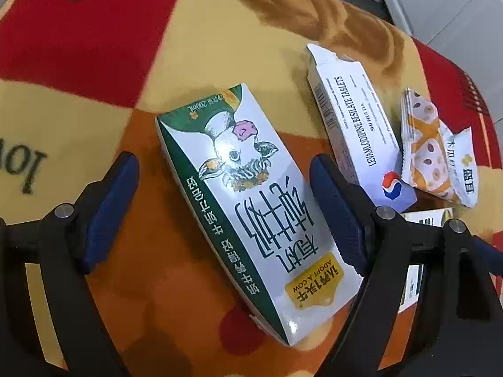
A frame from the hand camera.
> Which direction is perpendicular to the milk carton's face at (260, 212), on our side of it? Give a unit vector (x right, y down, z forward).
[0.27, -0.17, -0.95]
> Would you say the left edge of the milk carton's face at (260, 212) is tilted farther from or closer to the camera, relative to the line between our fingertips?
Closer to the camera
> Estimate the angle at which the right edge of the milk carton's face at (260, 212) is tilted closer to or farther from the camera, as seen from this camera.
18 degrees farther from the camera
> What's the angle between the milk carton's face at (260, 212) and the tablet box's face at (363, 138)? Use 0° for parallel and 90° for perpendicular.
4 degrees
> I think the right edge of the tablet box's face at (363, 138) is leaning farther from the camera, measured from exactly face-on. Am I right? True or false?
True
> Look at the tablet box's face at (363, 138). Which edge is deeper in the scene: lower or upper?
The upper edge
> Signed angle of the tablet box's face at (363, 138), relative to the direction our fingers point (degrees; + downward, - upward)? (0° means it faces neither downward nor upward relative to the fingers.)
-43
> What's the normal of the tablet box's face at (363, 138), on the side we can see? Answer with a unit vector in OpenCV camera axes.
[0.32, -0.12, -0.94]
